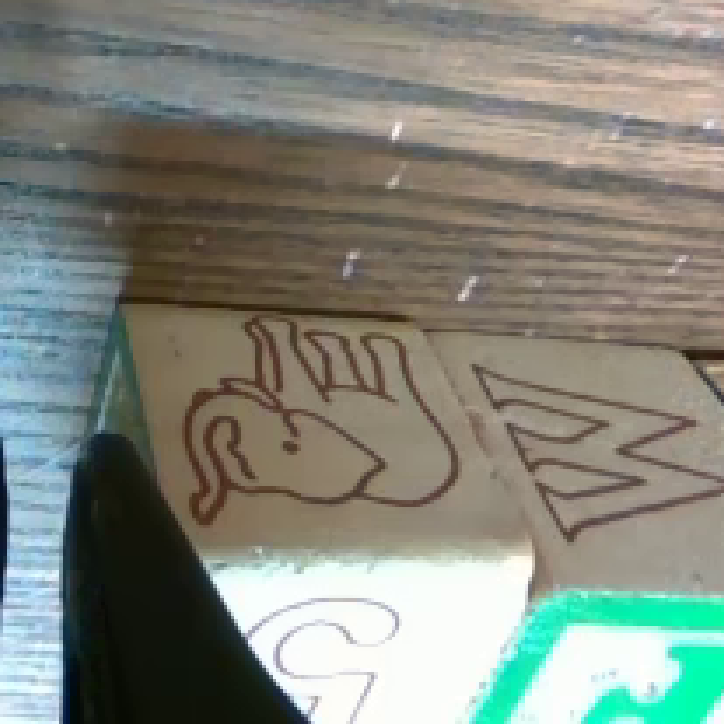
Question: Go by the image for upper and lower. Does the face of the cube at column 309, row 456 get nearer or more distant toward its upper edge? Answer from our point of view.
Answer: more distant

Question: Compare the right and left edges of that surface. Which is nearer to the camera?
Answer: left

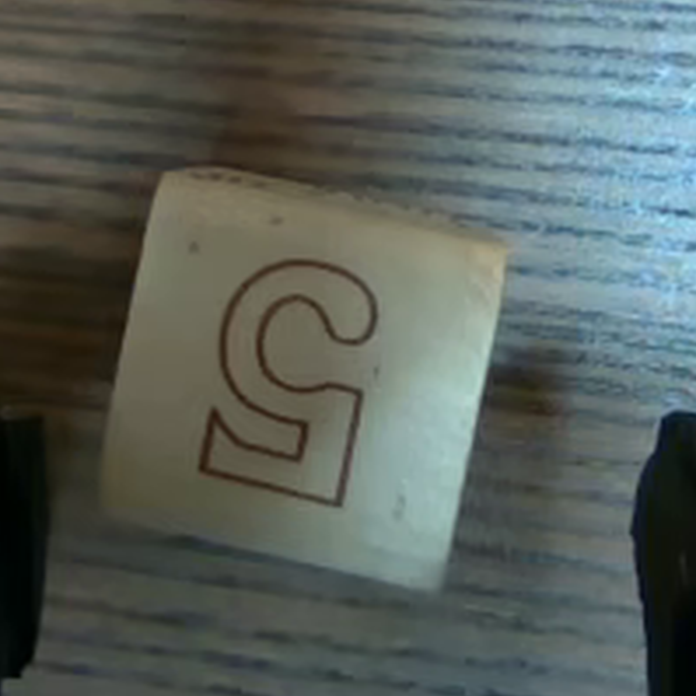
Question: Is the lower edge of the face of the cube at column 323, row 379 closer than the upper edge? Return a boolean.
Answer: false

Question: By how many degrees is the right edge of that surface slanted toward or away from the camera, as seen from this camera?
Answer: toward by 4°

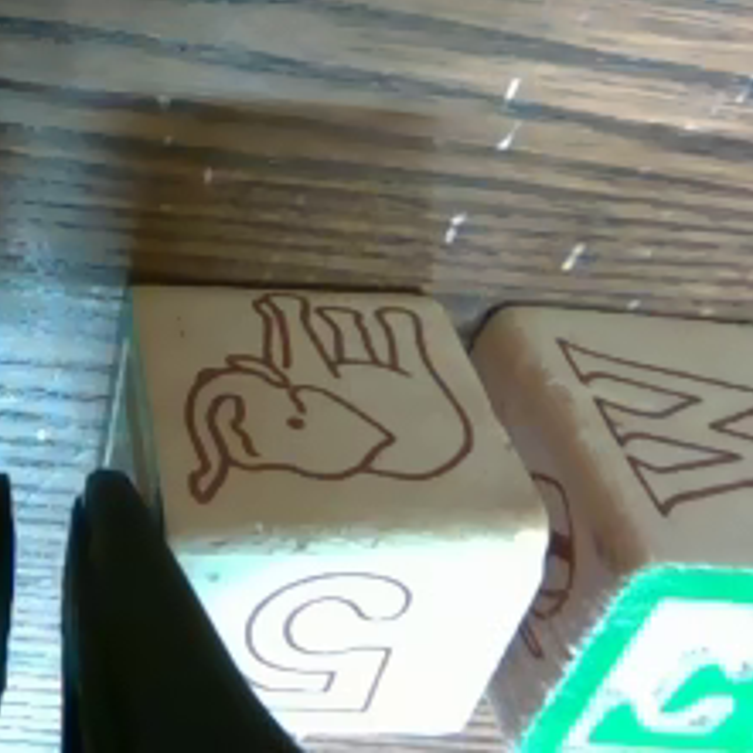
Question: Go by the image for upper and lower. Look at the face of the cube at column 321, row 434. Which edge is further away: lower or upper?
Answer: upper

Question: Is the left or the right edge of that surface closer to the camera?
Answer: left

